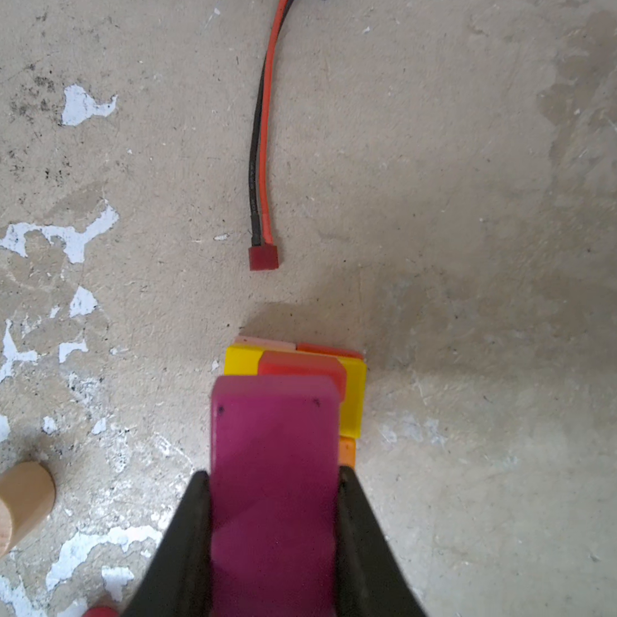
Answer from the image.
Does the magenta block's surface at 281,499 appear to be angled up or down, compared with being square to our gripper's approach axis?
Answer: up
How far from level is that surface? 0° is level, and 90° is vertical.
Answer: 4°
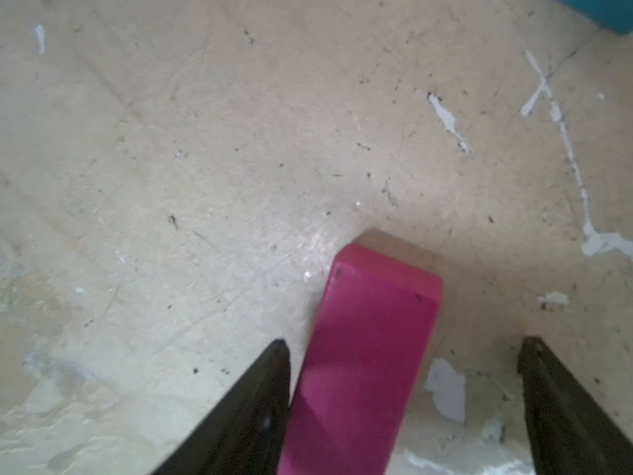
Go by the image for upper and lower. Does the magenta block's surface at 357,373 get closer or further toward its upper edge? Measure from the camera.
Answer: closer
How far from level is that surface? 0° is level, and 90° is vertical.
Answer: 4°
